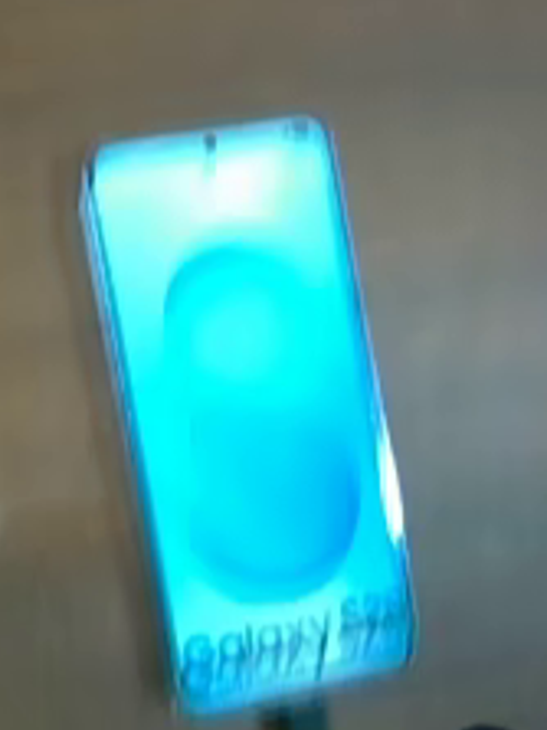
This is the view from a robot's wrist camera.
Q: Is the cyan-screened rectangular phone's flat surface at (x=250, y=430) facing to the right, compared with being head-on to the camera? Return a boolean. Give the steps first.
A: Normal (right, down, forward): x=0.46, y=-0.09, z=-0.88
Result: True
